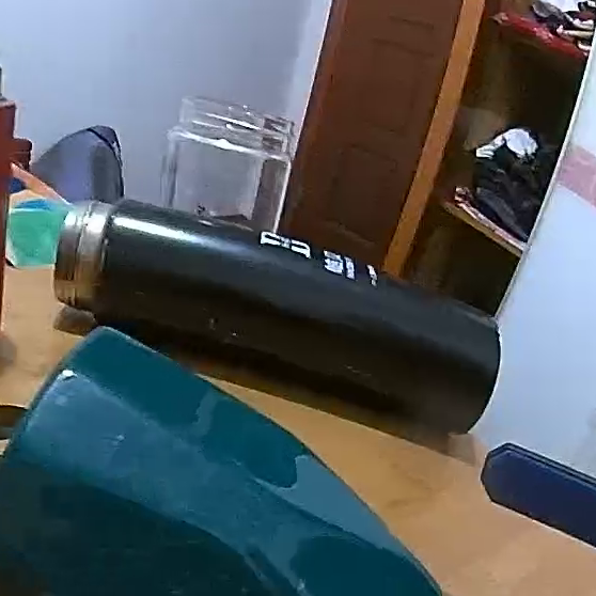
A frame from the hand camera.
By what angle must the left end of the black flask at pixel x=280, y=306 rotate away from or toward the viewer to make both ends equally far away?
turn it 7° away from the viewer

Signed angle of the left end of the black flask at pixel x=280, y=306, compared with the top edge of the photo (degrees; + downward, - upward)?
-18

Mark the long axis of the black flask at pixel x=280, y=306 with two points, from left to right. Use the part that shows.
x=58, y=246 and x=492, y=391

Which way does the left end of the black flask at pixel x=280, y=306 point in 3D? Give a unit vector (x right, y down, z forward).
[-0.95, -0.29, -0.13]

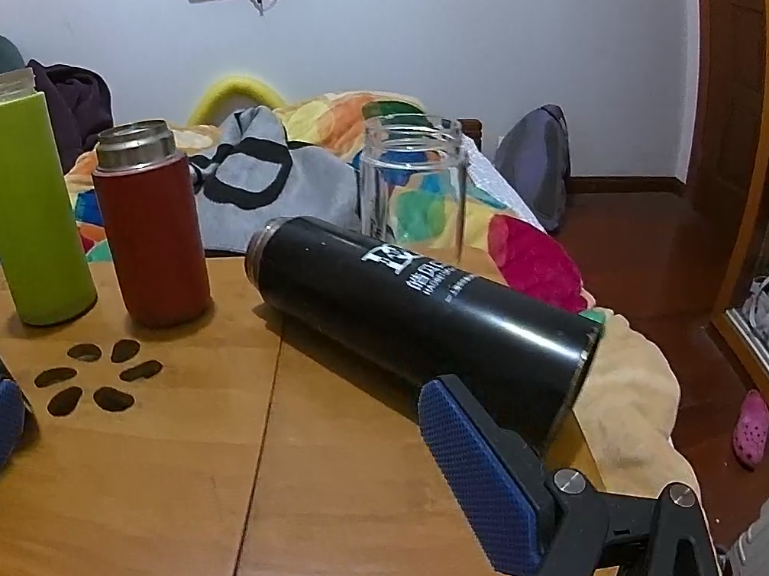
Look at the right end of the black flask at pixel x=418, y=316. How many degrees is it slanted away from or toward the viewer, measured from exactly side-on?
31° toward

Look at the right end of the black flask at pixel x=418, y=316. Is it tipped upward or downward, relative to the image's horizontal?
down

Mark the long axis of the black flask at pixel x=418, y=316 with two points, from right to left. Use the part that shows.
x=580, y=392 and x=251, y=240

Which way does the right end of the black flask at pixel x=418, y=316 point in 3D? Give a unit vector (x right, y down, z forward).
[0.78, 0.34, -0.53]

